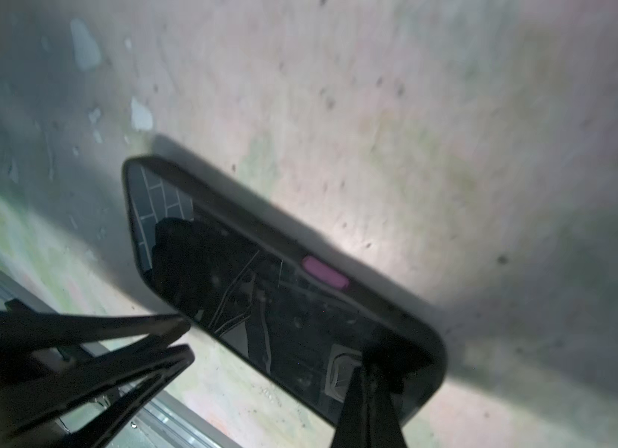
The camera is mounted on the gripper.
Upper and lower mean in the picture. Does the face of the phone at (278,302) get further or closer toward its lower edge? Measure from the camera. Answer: Further
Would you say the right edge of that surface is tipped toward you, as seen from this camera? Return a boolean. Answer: True
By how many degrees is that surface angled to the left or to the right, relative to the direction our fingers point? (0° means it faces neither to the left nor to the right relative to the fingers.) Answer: Left by 21°
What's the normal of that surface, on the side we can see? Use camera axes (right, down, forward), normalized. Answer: x=-0.53, y=0.33, z=-0.78
